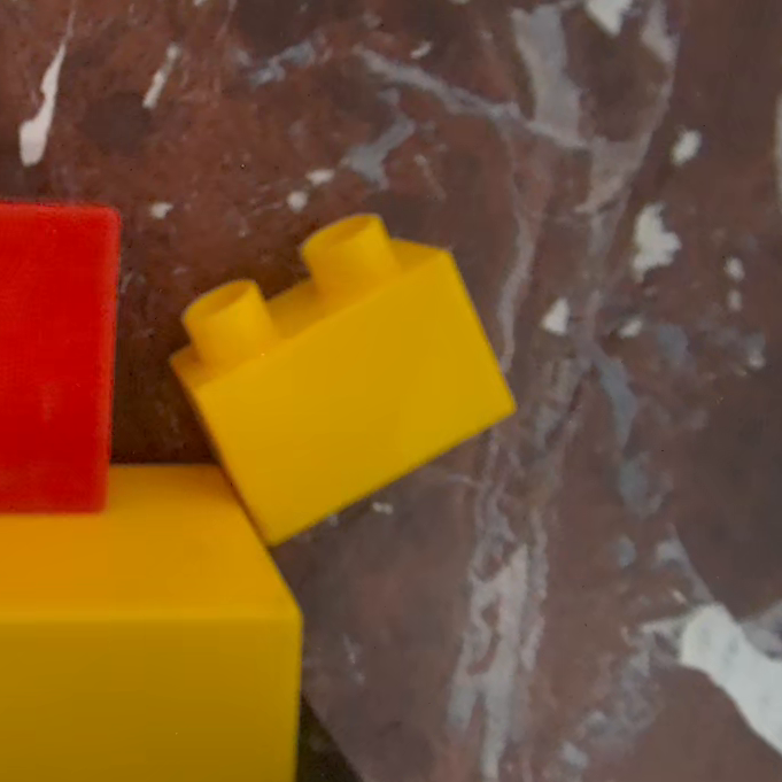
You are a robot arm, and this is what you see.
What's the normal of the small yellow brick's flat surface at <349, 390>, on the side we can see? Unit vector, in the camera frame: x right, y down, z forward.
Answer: (0.42, 0.28, -0.86)
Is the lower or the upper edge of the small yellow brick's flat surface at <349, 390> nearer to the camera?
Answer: upper
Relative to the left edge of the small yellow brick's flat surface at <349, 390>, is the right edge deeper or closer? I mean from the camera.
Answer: deeper
